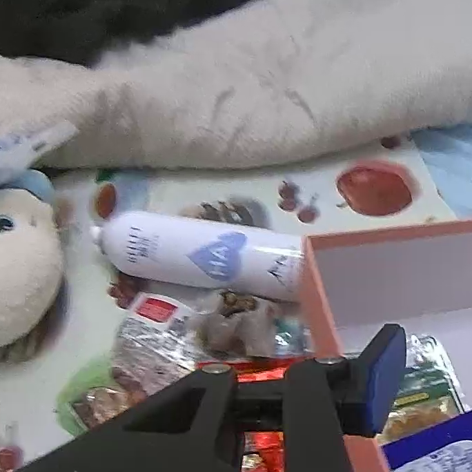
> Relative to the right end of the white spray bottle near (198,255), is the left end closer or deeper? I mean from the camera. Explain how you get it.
Ends: left (95,239); right (302,269)
Axis, right to left (right, down, forward): x=-0.97, y=-0.12, z=0.19
Result: deeper
